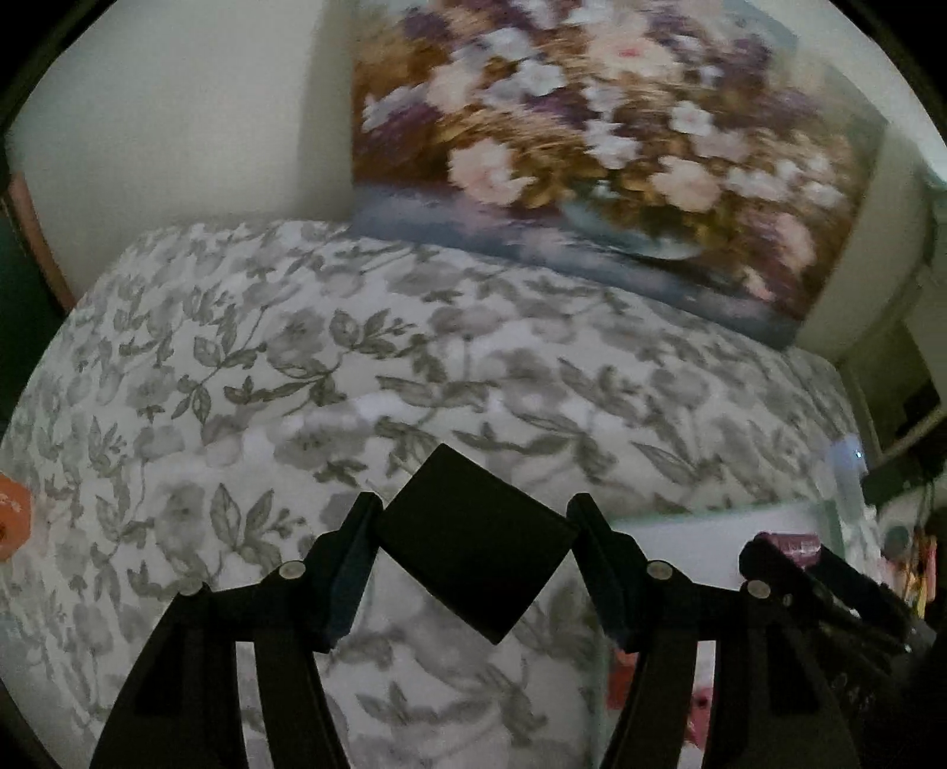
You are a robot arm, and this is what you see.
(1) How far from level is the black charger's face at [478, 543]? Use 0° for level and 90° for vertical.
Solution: 12°.
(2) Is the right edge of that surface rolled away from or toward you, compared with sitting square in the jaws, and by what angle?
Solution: 7° toward me.
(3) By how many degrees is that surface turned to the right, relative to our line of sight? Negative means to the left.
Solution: -5
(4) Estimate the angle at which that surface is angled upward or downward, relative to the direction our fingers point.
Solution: 43° upward.
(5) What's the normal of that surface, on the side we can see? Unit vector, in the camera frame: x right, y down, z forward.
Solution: [-0.10, -0.52, -0.85]
